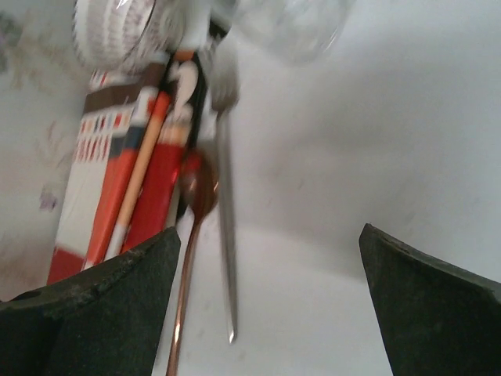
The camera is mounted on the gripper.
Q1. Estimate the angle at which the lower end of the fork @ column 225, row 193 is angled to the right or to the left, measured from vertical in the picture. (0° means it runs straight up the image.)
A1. 2° to the right

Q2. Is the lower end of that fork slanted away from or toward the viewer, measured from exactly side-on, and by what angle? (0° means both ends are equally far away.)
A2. 11° toward the viewer

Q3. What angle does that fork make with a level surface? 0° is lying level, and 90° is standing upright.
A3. 0°

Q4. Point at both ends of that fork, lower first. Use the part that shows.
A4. column 232, row 343 and column 220, row 44

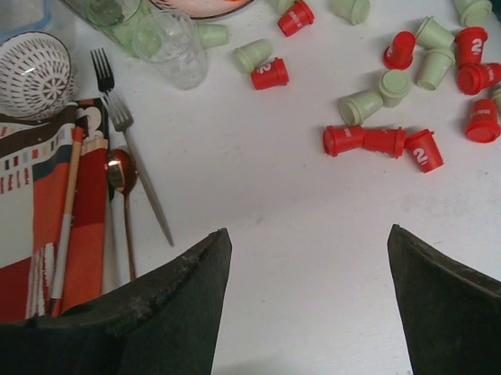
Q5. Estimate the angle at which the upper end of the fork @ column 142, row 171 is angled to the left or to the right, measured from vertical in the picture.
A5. 22° to the left

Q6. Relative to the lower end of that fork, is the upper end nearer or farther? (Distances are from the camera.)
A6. Farther

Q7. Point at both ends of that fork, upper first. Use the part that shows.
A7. column 109, row 91 and column 172, row 246

